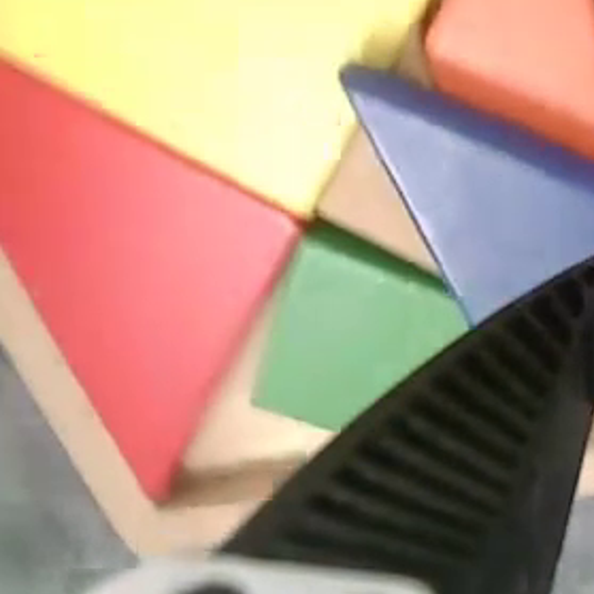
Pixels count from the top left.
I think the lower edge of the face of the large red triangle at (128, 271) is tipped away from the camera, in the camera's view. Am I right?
Yes.
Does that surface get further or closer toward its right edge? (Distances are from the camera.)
Closer.
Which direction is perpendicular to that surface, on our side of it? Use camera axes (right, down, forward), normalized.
x=-0.37, y=0.55, z=-0.75
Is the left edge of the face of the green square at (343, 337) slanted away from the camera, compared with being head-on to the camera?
Yes.
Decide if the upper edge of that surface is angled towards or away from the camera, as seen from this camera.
Towards the camera.
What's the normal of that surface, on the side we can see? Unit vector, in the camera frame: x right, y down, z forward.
x=-0.35, y=0.55, z=-0.76
